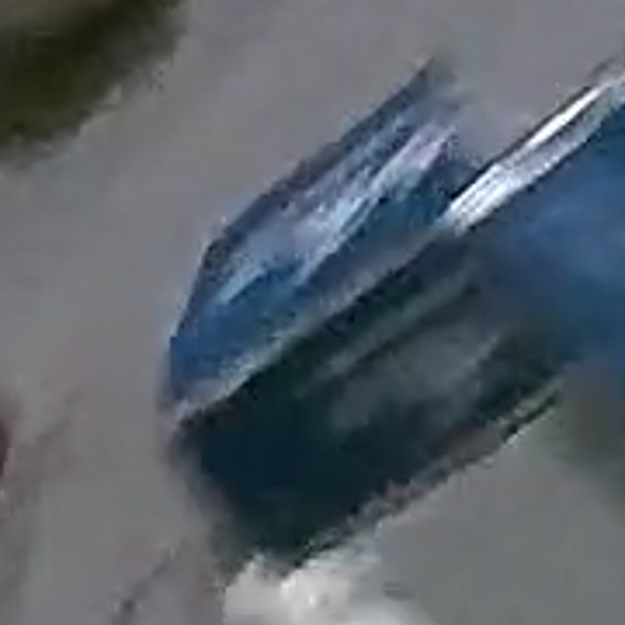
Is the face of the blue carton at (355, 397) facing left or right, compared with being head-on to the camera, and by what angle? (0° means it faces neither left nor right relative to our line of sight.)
Left by 15 degrees
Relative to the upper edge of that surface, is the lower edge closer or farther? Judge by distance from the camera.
Farther
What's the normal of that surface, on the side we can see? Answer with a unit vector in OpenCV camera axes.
[-0.25, 0.46, -0.85]
